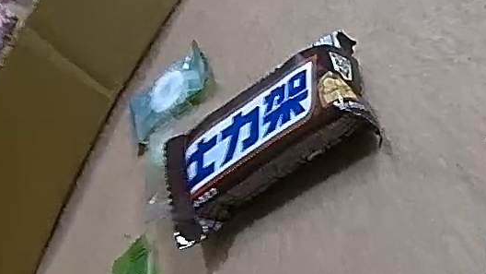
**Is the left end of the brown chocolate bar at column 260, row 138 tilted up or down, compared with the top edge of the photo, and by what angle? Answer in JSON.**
{"direction": "down", "degrees": 34}

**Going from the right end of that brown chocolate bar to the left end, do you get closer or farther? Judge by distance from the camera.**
farther

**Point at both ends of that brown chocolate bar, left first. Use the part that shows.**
column 153, row 214 and column 372, row 66

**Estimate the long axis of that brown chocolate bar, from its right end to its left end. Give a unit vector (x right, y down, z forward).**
(-0.76, 0.49, 0.43)

